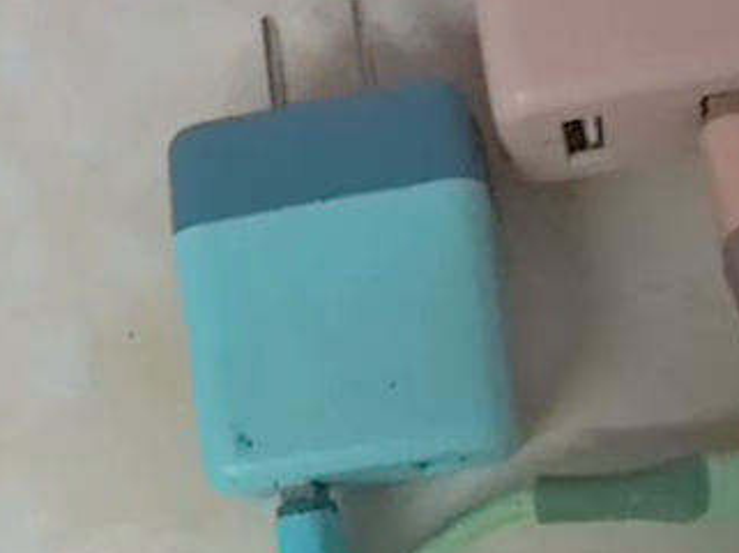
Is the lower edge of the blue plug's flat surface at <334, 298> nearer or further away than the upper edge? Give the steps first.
Normal (right, down, forward): x=-0.18, y=-0.19, z=-0.97
Result: nearer

